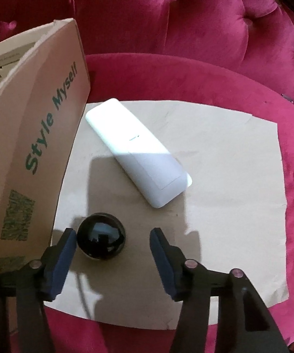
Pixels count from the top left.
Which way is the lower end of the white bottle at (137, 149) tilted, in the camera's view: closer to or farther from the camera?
closer
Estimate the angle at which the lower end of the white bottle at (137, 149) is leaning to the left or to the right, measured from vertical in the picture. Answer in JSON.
{"direction": "right", "degrees": 40}
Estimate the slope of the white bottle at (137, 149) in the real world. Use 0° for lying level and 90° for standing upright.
1 deg
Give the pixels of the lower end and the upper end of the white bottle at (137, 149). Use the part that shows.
(174, 198) and (96, 103)
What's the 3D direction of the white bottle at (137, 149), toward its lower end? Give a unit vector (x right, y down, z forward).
x=0.58, y=0.77, z=-0.27
